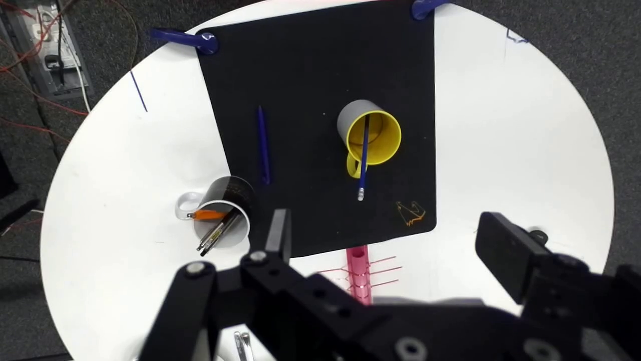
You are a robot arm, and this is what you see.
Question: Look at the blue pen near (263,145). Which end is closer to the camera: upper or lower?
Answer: upper

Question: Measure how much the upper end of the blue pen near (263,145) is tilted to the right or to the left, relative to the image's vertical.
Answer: left by 5°

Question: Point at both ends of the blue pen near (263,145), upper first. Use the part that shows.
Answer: (260,105) and (267,184)

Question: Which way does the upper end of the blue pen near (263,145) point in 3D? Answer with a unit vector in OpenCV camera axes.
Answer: [-0.02, -0.92, -0.39]

